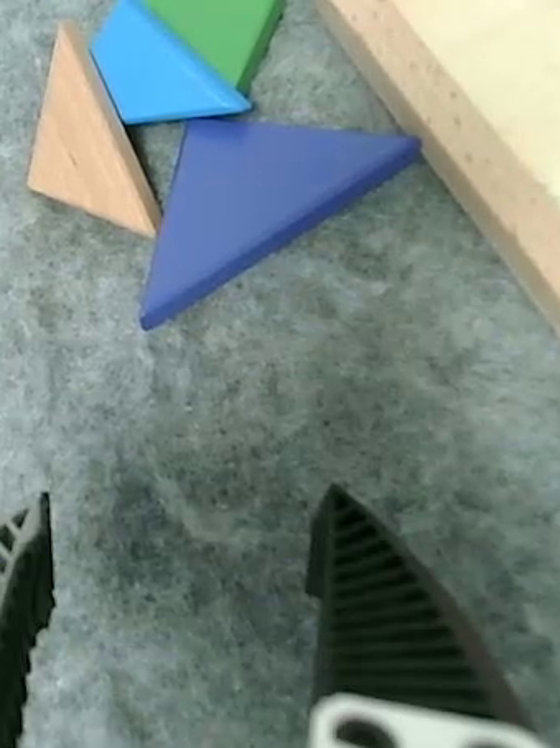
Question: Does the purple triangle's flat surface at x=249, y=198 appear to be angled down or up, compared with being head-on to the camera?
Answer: up

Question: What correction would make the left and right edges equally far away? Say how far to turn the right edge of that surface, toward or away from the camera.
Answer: turn it 8° away from the camera

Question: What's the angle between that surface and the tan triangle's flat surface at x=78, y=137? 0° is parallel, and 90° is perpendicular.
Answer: 9°

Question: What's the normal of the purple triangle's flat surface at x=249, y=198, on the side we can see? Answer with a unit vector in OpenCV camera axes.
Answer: [-0.08, -0.30, -0.95]

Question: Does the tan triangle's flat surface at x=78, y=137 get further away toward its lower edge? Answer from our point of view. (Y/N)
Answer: N

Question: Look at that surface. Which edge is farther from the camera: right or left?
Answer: left

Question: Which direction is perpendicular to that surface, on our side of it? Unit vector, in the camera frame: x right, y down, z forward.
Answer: [-0.13, -0.16, -0.98]

